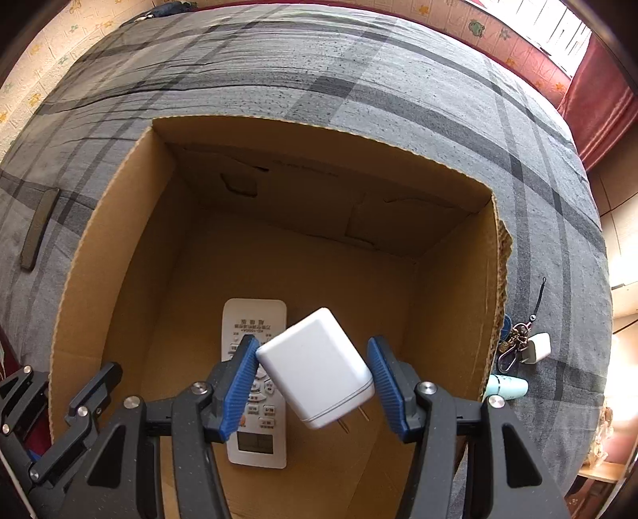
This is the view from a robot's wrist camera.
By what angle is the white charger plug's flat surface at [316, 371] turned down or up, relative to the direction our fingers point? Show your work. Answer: Normal (right, down, forward): [-0.01, -0.30, -0.95]
Fingers: [-0.02, -0.19, 0.98]
Result: Up by 28°.
